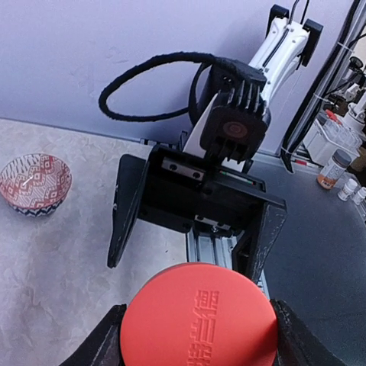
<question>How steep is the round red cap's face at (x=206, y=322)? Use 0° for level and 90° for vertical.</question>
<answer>32°</answer>
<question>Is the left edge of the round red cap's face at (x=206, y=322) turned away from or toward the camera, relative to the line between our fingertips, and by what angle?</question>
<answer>5° toward the camera</answer>
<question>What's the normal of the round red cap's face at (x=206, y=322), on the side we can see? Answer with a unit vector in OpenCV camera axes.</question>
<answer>x=0.02, y=-0.32, z=-0.95</answer>
